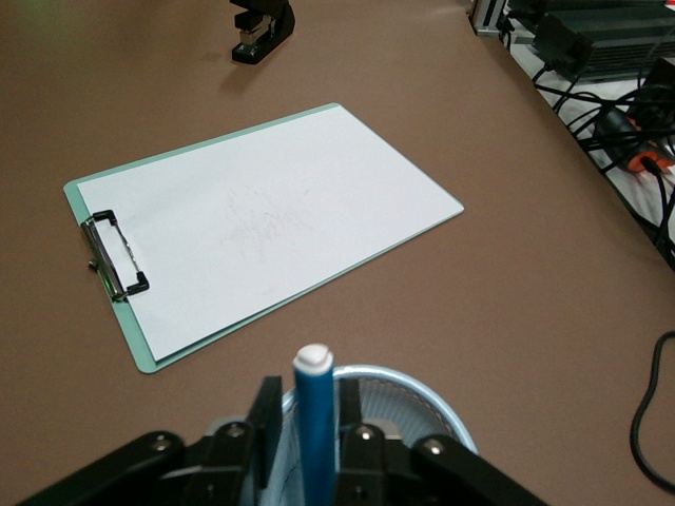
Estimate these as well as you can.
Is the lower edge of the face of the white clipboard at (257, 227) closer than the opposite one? yes
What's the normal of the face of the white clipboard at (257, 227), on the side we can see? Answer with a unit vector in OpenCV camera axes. (0.08, -0.66, -0.75)
